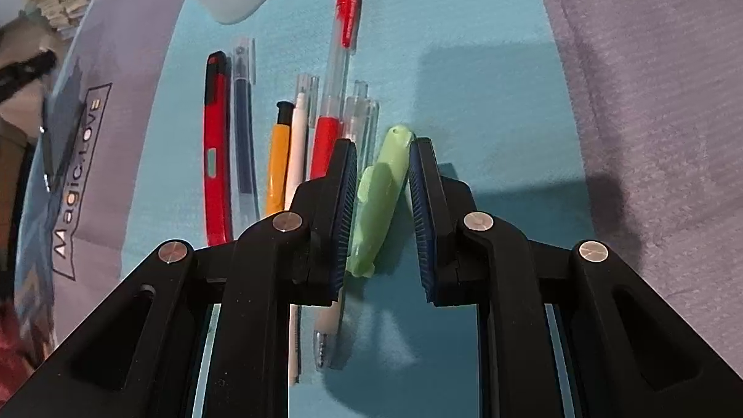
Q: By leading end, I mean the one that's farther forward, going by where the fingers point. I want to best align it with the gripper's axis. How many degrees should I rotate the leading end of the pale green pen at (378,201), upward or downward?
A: turn it down by 46°
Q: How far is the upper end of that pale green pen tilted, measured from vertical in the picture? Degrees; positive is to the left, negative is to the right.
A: -17
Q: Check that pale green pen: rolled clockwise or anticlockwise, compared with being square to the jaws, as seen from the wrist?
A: clockwise
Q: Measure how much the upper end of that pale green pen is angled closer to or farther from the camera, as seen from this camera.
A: farther by 7°
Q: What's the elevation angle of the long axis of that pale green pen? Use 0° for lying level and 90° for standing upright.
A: 2°
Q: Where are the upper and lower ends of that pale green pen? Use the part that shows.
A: (400,125) and (355,276)
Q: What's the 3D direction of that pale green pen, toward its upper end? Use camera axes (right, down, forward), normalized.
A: [0.28, -0.96, 0.09]
